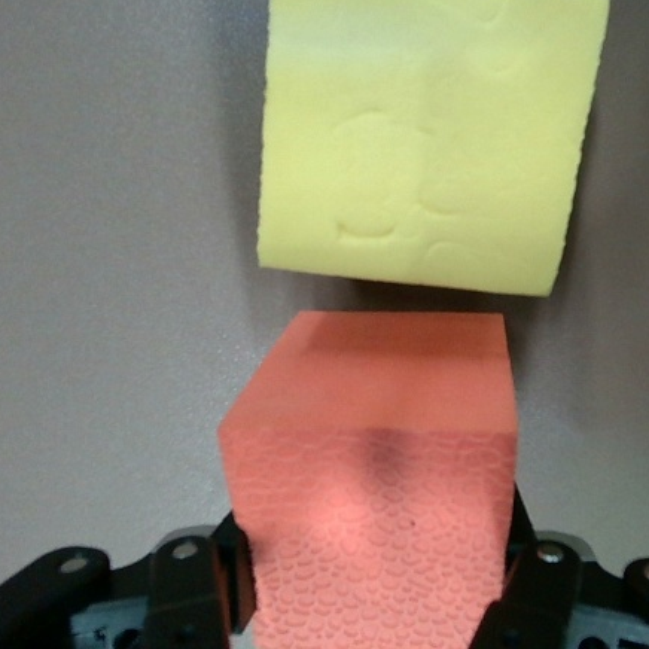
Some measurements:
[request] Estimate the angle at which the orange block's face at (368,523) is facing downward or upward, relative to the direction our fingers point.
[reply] Downward by 12°
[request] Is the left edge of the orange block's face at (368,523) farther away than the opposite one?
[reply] Yes
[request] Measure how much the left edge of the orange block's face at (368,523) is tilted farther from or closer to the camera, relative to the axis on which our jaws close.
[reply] Farther from the camera by 2°
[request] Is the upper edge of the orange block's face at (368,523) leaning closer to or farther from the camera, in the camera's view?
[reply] Closer to the camera
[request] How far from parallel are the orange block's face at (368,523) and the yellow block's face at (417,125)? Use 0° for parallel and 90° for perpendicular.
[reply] 2°
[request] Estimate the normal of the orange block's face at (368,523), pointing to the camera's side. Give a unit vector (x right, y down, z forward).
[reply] [-0.19, 0.33, -0.92]
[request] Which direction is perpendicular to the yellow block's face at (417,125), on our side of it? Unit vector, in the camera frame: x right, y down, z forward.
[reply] [-0.17, 0.31, -0.94]
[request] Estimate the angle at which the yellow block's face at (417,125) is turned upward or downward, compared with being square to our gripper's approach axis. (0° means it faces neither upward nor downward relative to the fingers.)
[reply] Downward by 10°
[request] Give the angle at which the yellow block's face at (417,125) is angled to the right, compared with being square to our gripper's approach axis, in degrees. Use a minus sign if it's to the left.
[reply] -1
